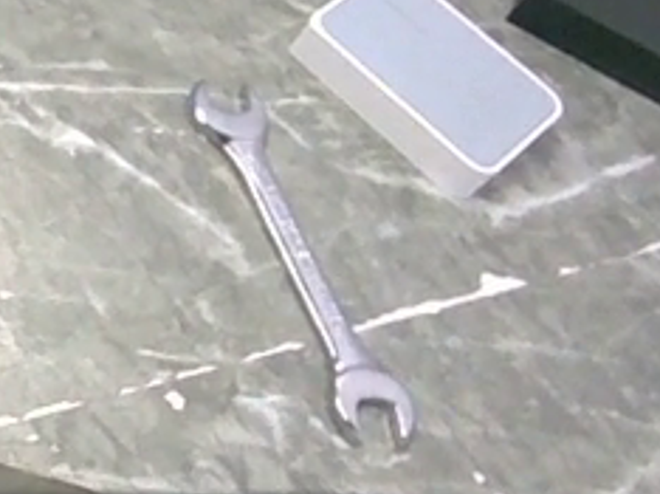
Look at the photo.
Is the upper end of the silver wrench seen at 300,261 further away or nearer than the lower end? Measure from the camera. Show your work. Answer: Ends: upper 212,79; lower 393,454
Axis, lower to upper (right, down, forward): x=-0.40, y=-0.86, z=0.32
Result: Further away.
